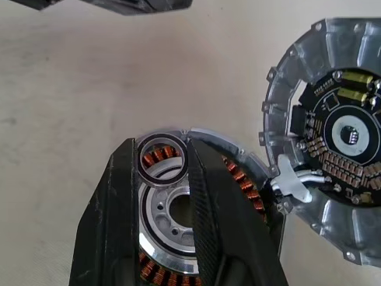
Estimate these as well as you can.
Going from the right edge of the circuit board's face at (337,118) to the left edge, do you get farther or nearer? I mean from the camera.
farther

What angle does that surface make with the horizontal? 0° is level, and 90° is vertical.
79°

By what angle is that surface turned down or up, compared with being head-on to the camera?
8° down

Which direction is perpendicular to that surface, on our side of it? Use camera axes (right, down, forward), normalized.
(-0.89, 0.13, -0.43)

